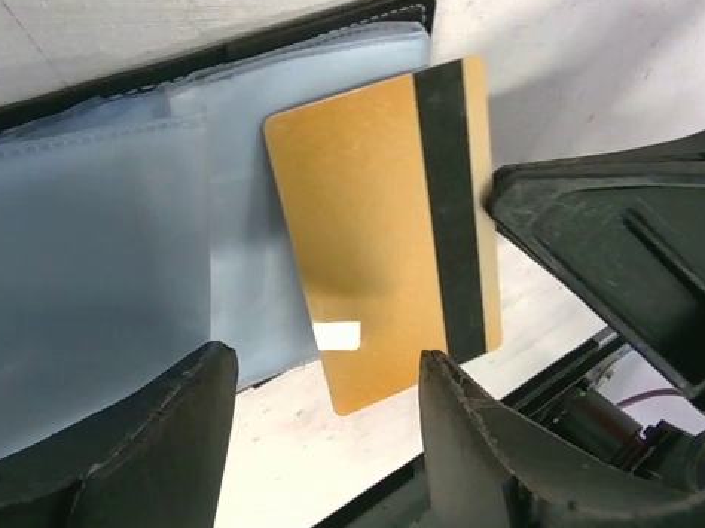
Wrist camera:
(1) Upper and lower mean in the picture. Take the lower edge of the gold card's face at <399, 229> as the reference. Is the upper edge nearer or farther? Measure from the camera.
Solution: nearer
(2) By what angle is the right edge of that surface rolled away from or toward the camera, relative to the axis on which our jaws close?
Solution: 23 deg away
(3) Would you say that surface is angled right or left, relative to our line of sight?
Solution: right
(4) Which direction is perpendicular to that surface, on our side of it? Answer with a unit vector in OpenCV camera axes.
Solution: (0.39, 0.40, -0.83)
